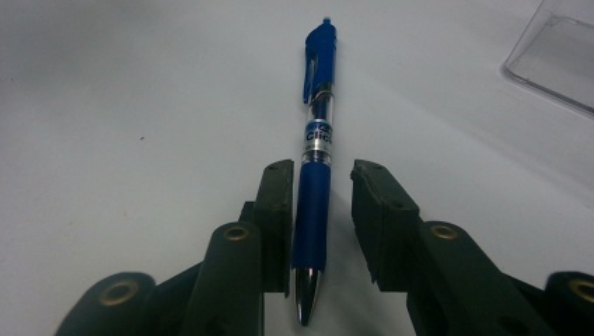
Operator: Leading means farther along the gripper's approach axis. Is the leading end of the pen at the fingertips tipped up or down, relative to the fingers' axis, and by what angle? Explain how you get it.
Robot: Ends: upper (x=322, y=18); lower (x=307, y=325)
Axis, lower to upper (right, down, forward): [0.07, -0.87, 0.49]
Fingers: [-0.01, -0.30, 0.96]
Result: up by 43 deg
